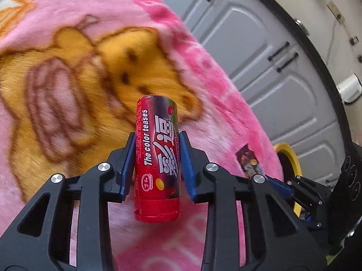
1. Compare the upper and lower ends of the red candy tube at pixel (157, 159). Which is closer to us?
lower
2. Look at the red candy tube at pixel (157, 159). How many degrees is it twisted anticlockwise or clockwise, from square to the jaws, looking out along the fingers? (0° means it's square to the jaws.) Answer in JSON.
{"direction": "anticlockwise", "degrees": 1}
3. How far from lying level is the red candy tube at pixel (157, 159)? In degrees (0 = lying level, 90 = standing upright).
2 degrees
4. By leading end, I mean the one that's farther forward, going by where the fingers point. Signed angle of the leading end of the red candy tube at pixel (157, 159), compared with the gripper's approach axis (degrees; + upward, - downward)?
46
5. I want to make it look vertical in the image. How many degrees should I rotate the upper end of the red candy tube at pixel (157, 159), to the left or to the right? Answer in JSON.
{"turn": "right", "degrees": 1}
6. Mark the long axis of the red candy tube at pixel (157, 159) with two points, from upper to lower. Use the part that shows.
(156, 95) and (159, 222)
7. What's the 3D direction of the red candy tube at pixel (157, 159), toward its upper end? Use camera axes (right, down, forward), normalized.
[-0.08, -0.96, 0.27]
